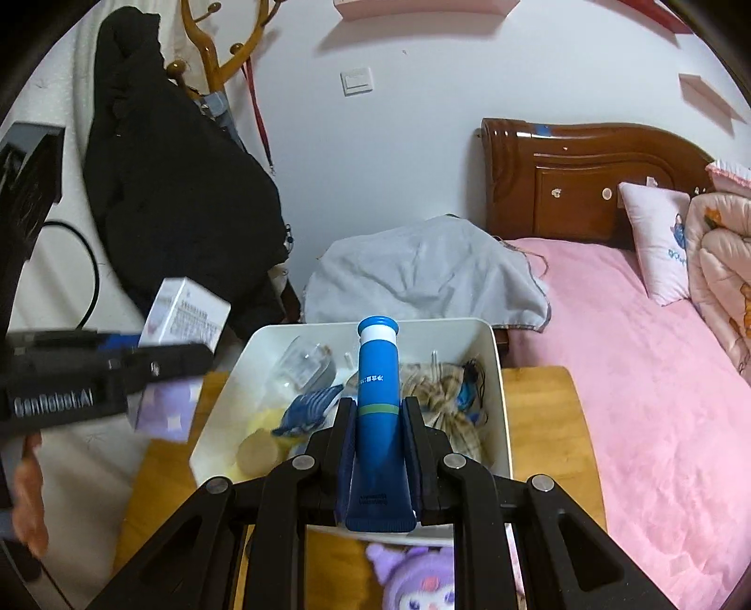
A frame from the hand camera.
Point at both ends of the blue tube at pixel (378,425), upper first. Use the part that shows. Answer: (379,316) and (378,533)
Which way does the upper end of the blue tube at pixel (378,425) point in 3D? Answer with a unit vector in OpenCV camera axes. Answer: [0.01, -0.65, 0.76]
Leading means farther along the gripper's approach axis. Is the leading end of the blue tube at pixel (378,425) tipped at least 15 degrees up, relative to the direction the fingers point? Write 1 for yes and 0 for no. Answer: 1
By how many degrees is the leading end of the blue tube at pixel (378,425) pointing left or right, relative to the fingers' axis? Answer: 0 degrees
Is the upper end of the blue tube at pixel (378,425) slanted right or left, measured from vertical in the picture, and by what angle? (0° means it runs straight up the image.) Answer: 0 degrees
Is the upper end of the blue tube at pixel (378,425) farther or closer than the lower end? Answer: Farther
